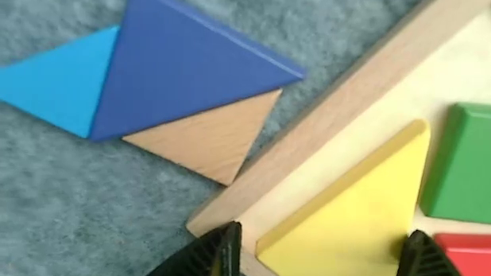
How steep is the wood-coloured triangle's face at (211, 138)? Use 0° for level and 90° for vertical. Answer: 1 deg.
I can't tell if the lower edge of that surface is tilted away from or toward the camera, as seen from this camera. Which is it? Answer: Away.
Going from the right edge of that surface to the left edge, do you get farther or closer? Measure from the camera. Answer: Farther.
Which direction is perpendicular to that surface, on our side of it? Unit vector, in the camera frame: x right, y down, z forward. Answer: (-0.08, 0.39, -0.92)
